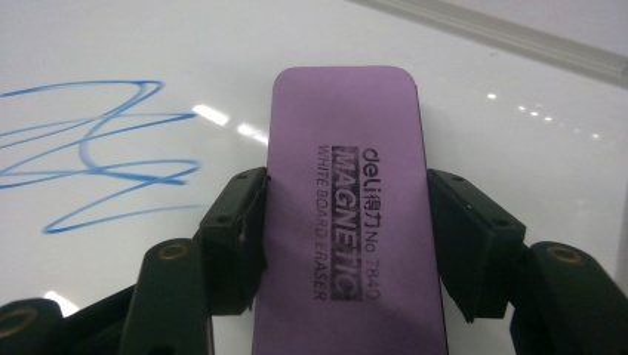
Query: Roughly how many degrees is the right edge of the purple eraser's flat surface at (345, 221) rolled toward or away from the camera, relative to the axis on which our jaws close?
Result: 2 degrees toward.
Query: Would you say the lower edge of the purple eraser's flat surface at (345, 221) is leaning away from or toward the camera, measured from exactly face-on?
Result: Toward.
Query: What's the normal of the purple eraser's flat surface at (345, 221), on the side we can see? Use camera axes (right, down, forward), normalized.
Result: x=-0.03, y=-0.34, z=-0.94
